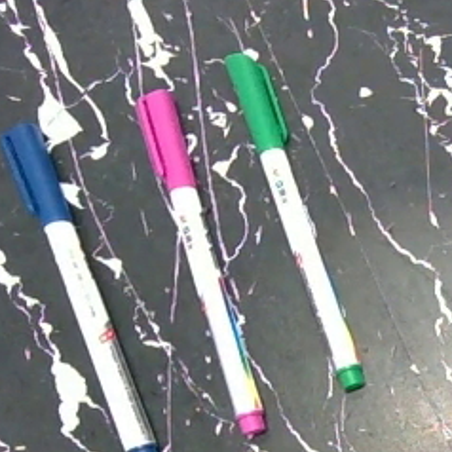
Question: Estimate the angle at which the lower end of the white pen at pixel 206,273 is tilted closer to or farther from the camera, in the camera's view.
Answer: 21° closer

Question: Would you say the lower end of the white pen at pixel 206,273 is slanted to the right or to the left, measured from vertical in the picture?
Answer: right

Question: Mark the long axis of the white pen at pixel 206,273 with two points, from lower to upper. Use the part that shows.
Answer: 256,434 and 150,90

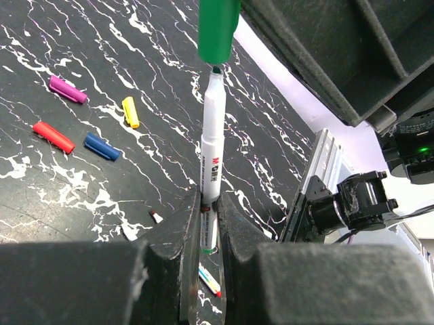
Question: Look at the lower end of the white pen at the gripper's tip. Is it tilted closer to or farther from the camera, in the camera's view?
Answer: farther

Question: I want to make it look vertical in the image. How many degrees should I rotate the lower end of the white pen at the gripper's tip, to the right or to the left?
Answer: turn it 3° right

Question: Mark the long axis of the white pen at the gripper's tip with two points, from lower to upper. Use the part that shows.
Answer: 206,253 and 217,66

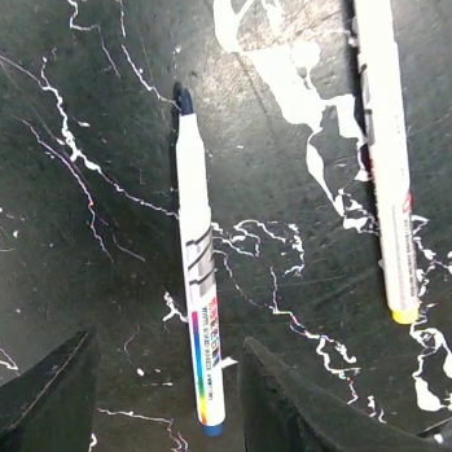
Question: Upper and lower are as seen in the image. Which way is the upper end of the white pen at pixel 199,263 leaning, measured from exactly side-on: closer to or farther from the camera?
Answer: closer

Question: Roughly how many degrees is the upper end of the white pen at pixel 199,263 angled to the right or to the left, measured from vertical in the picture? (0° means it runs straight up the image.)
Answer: 5° left

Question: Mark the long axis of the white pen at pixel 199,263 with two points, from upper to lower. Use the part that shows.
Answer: 184,89 and 213,435

